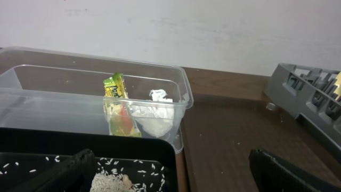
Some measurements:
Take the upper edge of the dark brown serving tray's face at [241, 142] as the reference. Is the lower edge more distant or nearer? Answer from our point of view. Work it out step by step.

Normal (right, down, forward): [0.15, -0.83, -0.54]
Result: Nearer

